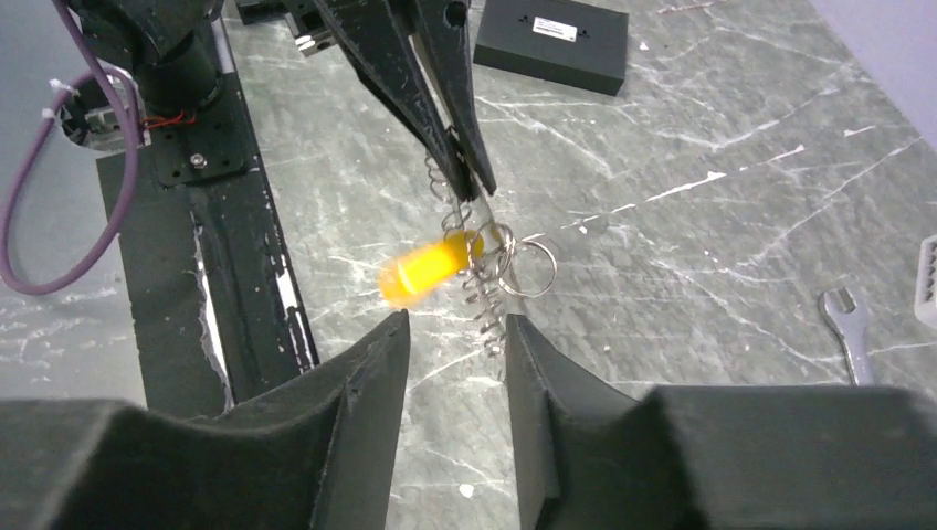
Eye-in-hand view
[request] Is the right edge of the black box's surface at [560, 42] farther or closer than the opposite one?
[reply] farther
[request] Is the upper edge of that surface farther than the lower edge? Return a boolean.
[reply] true
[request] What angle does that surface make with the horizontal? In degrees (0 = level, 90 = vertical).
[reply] 1 deg
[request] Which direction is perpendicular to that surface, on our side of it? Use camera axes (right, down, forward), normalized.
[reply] [0.11, -0.36, -0.93]
